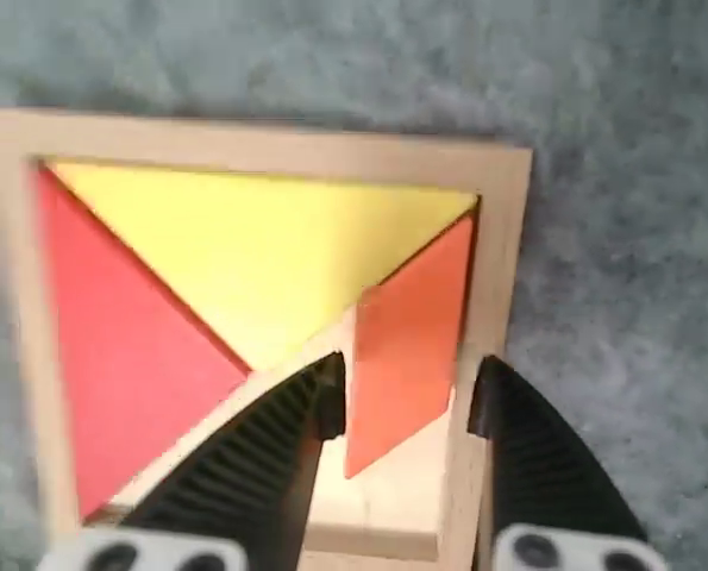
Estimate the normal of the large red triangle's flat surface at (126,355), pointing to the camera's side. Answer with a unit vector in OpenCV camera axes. x=-0.13, y=0.29, z=-0.95
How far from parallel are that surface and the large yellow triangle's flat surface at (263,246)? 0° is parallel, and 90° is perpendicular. 1°
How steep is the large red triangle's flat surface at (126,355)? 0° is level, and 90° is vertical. 1°
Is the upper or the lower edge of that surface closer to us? upper
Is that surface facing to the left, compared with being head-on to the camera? yep
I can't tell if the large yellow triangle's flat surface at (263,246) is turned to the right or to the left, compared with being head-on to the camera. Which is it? left
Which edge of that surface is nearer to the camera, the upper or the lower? upper
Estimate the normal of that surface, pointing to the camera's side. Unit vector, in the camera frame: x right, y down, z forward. x=-0.12, y=0.28, z=-0.95
